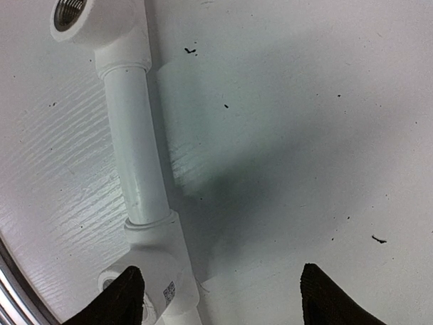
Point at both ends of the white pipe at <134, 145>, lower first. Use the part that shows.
<152, 222> and <121, 67>
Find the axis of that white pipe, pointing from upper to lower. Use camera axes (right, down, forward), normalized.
x=0.20, y=0.98, z=0.09
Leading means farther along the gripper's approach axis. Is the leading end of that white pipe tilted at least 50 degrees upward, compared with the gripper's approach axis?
Yes
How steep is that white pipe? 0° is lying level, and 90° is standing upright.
1 degree
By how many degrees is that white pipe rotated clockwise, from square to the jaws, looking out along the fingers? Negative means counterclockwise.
-12
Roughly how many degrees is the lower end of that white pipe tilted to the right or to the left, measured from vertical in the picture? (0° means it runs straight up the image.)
11 degrees right
